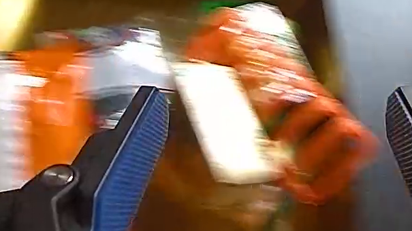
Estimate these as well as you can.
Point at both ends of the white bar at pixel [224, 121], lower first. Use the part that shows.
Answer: [256, 188] and [193, 54]
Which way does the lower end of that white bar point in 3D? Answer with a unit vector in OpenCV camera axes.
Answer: x=0.35, y=0.83, z=-0.42
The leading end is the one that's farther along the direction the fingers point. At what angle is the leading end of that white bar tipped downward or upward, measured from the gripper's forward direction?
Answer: Up by 32 degrees.
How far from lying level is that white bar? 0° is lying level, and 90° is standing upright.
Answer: 3 degrees.
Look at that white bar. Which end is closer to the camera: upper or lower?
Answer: Lower.
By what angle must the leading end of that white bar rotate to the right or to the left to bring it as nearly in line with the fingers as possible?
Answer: Turn it right by 30 degrees.
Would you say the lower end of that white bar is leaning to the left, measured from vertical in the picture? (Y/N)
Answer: N
